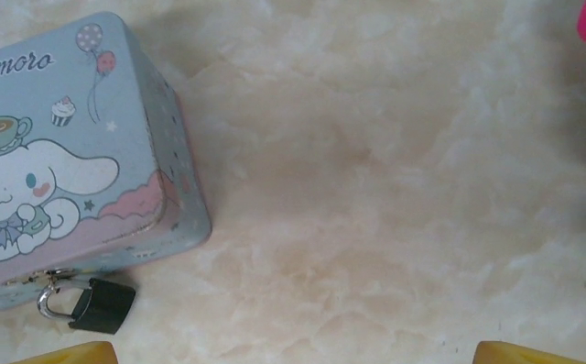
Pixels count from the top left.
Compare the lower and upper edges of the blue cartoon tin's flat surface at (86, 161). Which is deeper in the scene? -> Upper.
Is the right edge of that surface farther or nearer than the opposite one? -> Nearer.
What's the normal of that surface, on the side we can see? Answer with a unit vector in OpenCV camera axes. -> [-0.12, -0.28, -0.95]
